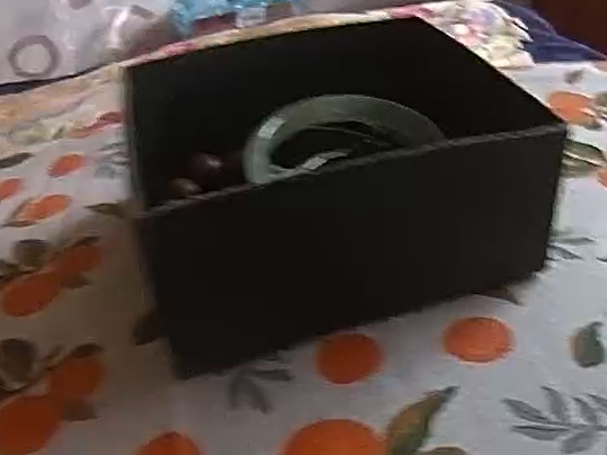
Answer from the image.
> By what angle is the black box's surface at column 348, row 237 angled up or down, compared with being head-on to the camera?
33° down.
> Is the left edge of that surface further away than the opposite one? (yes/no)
No.
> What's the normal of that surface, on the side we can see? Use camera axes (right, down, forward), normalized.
(0.27, 0.51, -0.82)
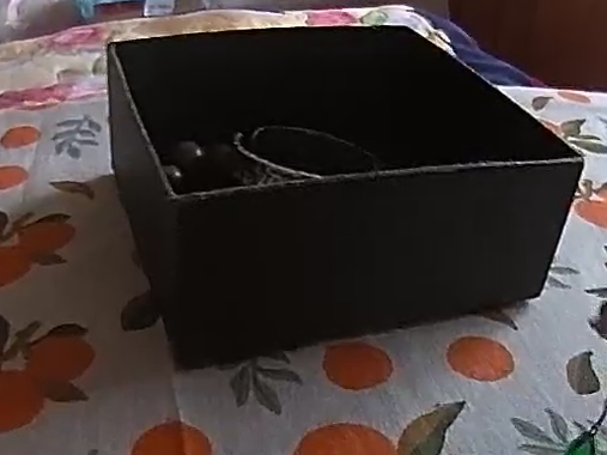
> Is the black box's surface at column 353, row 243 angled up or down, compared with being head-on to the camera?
Down.
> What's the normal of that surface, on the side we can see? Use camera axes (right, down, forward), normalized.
(0.35, 0.53, -0.77)
